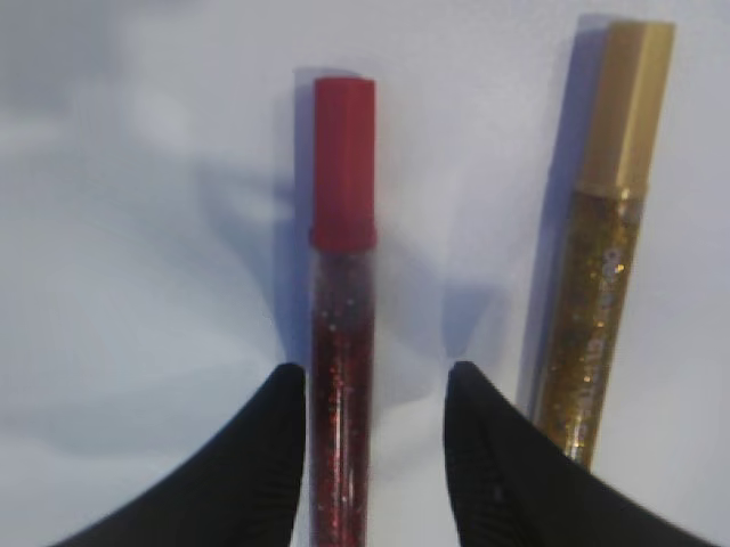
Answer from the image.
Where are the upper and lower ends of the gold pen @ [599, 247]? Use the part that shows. [643, 22] and [560, 458]
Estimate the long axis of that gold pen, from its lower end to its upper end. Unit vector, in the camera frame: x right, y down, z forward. x=0.05, y=-0.94, z=-0.35
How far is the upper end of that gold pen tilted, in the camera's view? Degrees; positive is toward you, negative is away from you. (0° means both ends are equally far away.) 17
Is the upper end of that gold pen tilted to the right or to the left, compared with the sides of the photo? To the right
